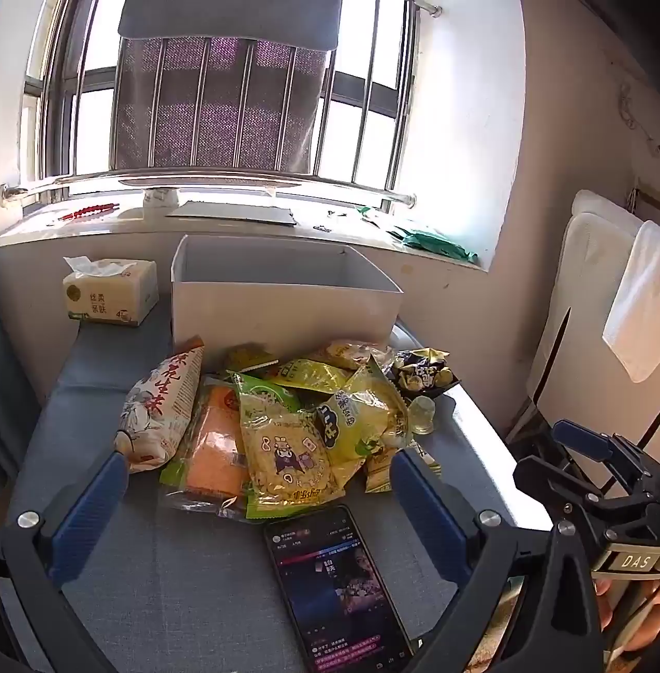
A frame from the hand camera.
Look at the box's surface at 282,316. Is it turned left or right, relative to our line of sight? Right.
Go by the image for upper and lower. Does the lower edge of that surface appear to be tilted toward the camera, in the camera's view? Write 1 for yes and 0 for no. 0
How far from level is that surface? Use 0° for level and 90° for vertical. 90 deg.
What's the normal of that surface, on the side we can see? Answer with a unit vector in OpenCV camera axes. [0.36, 0.54, -0.76]
